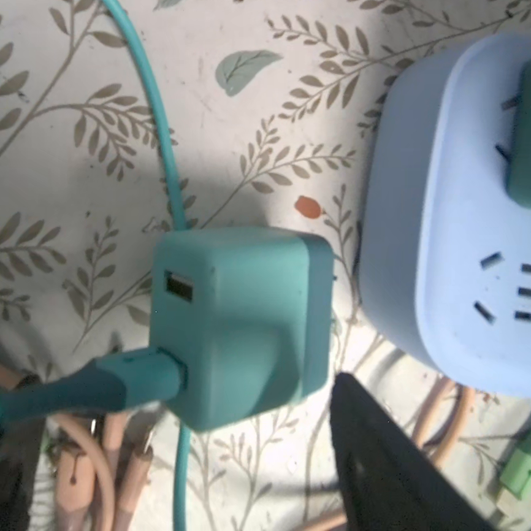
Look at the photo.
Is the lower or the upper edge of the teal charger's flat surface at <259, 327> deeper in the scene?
Lower.
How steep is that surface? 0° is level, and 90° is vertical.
13°.
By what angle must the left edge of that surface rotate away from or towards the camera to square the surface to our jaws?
Turn it away from the camera by 23°.
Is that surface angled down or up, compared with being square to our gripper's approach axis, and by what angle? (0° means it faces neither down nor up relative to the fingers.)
Up by 26°.
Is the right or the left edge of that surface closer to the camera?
Left.
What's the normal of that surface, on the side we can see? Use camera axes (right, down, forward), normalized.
x=0.57, y=0.21, z=-0.79
